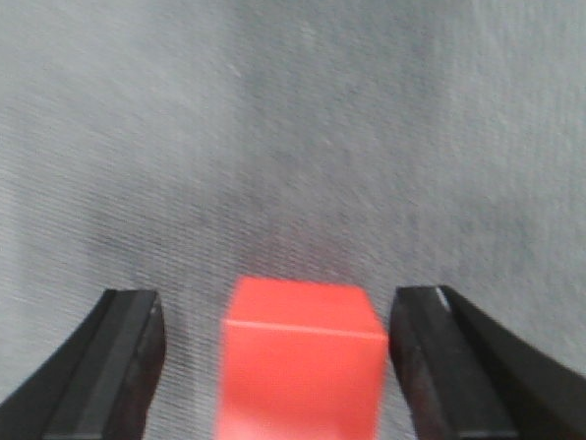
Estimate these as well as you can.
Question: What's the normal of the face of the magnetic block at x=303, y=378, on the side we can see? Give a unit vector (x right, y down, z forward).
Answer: [-0.05, 0.13, -0.99]

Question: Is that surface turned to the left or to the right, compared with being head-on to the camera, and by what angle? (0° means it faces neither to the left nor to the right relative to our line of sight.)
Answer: Left by 2°

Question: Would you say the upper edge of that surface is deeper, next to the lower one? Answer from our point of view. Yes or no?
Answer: No

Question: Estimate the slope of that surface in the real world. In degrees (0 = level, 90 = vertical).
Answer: 5°

